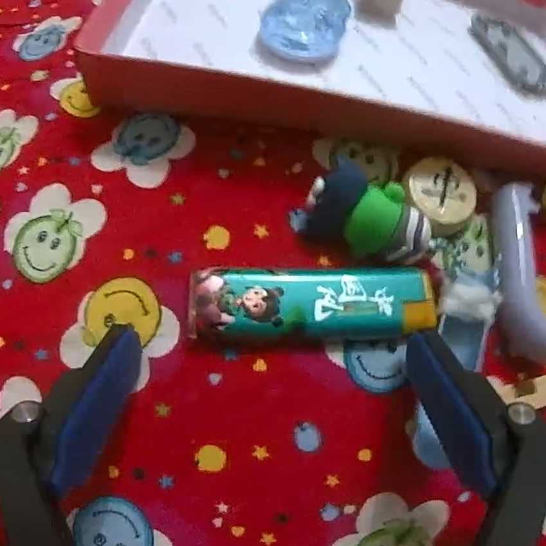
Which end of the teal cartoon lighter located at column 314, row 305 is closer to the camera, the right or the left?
the left end
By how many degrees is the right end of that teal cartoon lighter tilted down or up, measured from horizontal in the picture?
0 degrees
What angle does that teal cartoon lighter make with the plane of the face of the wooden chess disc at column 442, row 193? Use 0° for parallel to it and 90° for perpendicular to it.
4 degrees
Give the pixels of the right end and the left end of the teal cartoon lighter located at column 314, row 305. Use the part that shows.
column 436, row 302 and column 192, row 303
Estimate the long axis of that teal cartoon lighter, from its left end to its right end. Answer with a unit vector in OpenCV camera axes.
[0.99, 0.02, 0.12]
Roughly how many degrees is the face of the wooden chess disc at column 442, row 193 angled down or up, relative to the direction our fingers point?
40 degrees up
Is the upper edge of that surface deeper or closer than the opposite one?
deeper
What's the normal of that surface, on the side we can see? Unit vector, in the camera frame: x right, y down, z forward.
[0.04, -0.30, -0.95]
